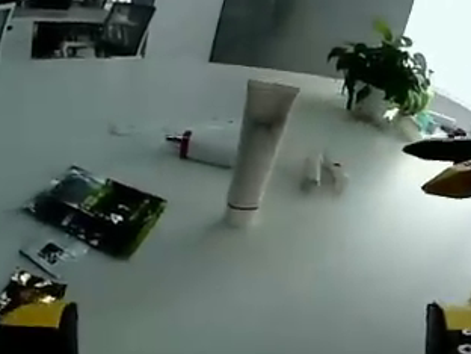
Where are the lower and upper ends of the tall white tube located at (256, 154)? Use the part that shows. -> (237, 226) and (275, 82)
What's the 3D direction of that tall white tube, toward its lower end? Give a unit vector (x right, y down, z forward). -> [-0.20, 0.86, 0.47]
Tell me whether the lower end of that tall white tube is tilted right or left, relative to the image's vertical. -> left
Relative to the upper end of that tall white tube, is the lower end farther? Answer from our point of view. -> yes
